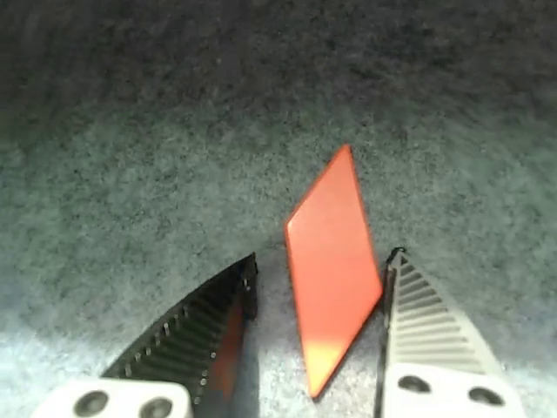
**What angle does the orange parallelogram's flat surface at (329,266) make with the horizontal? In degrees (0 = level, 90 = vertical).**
1°

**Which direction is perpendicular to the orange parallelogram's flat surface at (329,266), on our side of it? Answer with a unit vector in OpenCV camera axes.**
[-0.02, -0.27, -0.96]

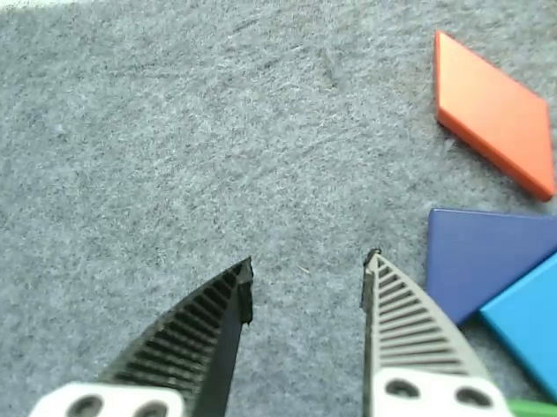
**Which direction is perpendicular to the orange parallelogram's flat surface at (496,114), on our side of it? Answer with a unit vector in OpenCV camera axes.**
[-0.24, -0.25, -0.94]

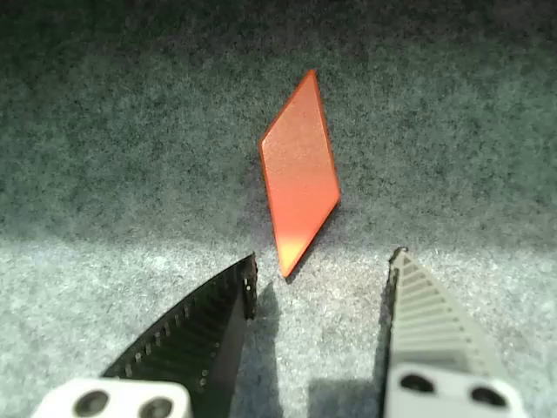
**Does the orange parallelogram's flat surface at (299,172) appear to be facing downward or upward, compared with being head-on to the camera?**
upward

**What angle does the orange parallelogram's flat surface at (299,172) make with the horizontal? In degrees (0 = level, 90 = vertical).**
3°

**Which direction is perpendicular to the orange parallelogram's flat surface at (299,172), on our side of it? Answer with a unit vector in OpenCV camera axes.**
[-0.07, -0.08, -0.99]

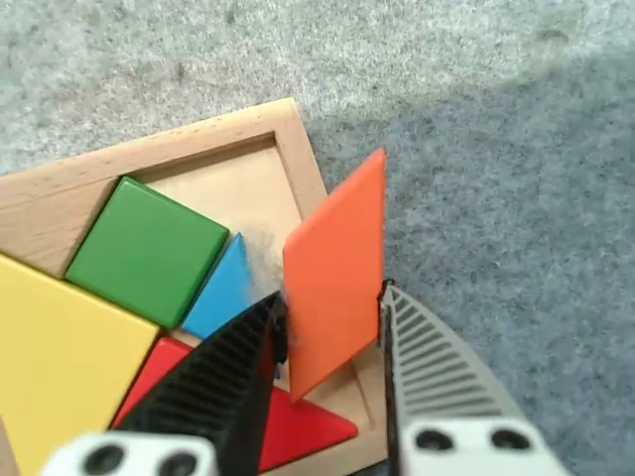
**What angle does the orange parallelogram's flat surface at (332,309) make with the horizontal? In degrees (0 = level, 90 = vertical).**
33°

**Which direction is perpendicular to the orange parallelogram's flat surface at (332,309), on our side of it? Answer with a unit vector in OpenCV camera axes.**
[-0.42, 0.09, -0.90]

